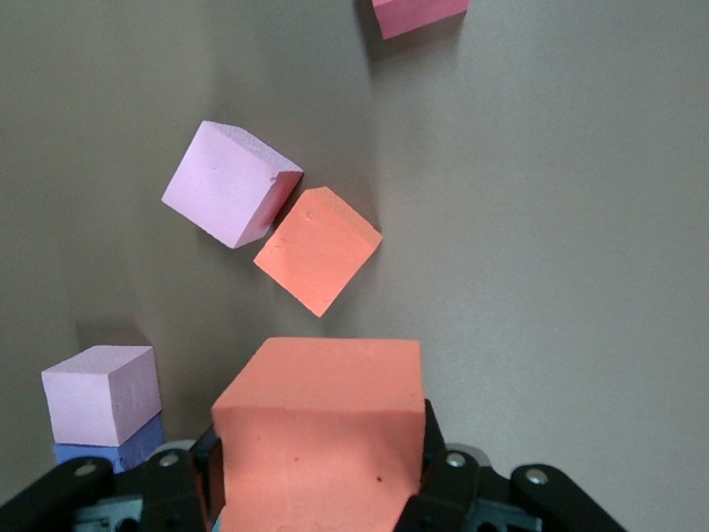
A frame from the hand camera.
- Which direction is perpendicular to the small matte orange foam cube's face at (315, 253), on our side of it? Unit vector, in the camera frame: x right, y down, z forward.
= [-0.16, 0.20, -0.97]
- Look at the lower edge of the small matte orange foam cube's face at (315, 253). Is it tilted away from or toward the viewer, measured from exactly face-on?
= Away from the viewer
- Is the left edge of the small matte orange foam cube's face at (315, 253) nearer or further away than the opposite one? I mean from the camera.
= Further away
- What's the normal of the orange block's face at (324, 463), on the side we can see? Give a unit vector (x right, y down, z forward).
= [-0.08, 0.12, -0.99]
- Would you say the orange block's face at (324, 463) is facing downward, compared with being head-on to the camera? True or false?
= True
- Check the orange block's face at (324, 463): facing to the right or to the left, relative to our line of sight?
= To the left
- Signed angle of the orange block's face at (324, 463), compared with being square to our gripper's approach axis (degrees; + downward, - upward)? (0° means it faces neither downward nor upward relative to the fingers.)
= 3
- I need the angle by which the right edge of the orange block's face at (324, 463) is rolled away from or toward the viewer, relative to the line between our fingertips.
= Toward the viewer by 4 degrees
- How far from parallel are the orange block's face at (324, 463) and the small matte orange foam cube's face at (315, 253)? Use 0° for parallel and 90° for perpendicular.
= 6 degrees
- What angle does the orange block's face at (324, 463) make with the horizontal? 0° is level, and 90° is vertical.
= 6 degrees
